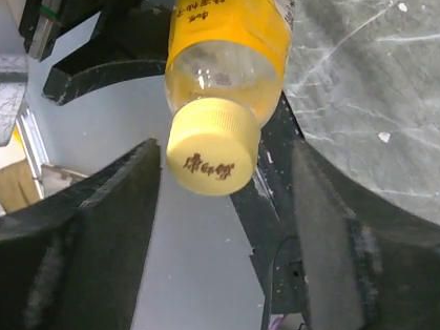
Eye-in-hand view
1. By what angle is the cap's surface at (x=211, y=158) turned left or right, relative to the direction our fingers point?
3° left
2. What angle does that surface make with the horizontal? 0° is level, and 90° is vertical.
39°
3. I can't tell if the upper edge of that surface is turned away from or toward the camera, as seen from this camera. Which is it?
toward
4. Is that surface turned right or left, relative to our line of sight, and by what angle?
9° left
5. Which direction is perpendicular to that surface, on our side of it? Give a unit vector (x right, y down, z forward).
x=-0.11, y=0.60, z=-0.79
